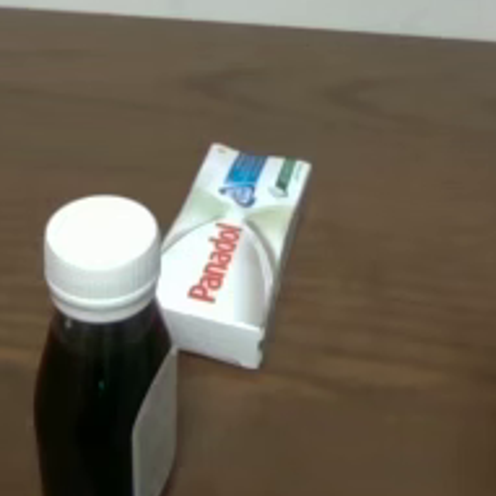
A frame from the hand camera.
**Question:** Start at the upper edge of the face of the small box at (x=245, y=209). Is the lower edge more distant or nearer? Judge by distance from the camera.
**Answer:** Nearer

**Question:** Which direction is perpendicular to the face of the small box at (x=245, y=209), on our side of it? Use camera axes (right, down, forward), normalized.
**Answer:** [0.12, -0.76, -0.63]

